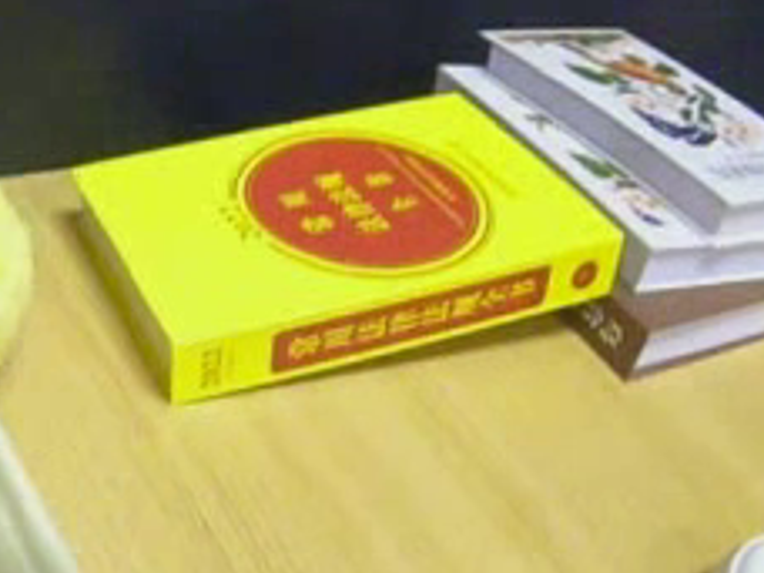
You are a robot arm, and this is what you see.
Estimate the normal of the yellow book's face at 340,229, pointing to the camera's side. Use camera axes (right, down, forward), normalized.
(0.13, -0.76, -0.64)

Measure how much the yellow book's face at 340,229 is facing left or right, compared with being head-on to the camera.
Right by 8°

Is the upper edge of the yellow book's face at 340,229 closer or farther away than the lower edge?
Farther away

